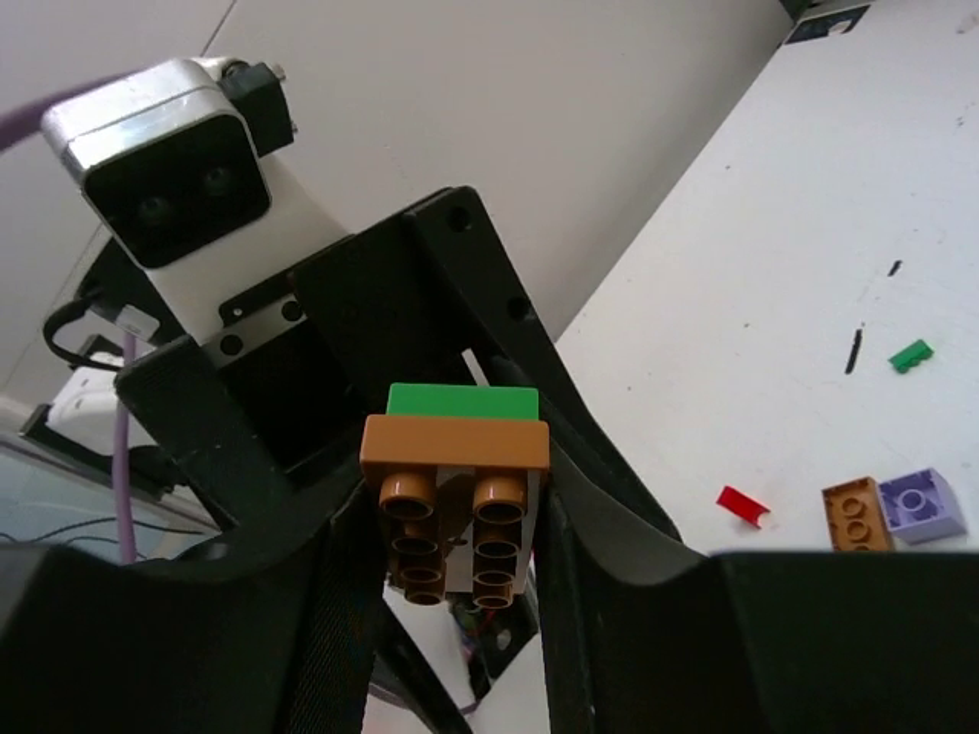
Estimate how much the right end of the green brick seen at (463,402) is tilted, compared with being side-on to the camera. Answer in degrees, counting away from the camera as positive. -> -3
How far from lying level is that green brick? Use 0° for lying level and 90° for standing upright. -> 53°.
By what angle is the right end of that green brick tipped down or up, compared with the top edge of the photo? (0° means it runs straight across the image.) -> Down by 4°.
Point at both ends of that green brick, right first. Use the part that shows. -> (539,408) and (387,397)
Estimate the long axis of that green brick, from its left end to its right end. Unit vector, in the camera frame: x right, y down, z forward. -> x=1.00, y=0.07, z=-0.02
